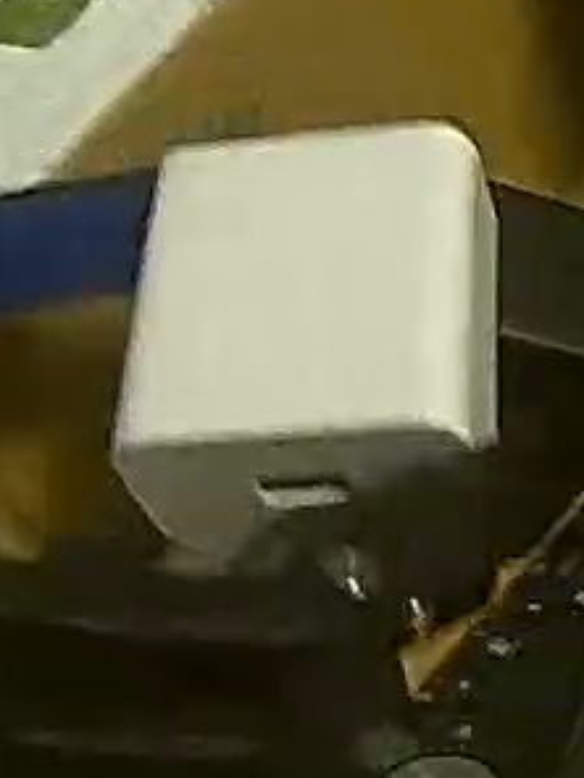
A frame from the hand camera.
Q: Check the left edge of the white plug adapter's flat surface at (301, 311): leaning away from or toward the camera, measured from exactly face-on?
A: away from the camera
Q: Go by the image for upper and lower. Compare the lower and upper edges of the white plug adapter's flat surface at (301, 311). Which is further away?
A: the upper edge
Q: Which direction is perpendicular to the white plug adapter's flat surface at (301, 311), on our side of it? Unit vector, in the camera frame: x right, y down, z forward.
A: [-0.28, -0.55, -0.79]
